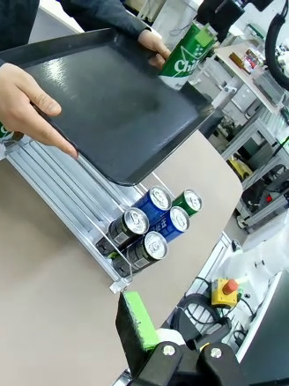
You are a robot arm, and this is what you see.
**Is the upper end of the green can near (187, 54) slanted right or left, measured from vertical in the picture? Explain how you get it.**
Ends: upper (208, 26); lower (166, 83)
Result: right

